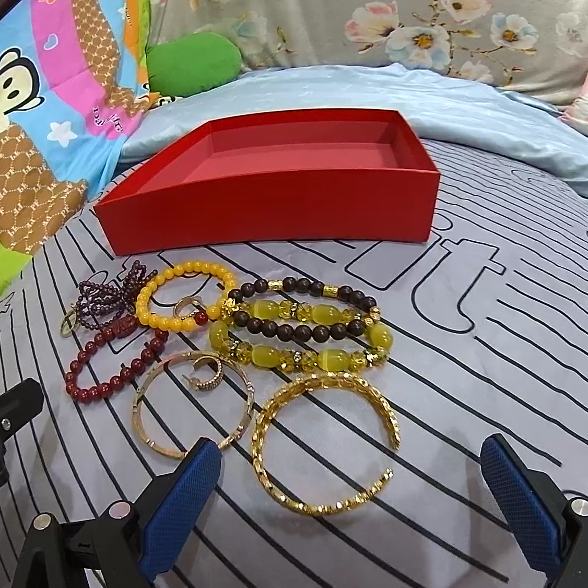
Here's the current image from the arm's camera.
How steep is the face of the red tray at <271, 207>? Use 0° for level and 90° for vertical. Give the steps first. Normal (right, down, forward): (-0.13, 0.71, -0.70)
Up: (-0.12, -0.73, -0.68)
Result: 88°
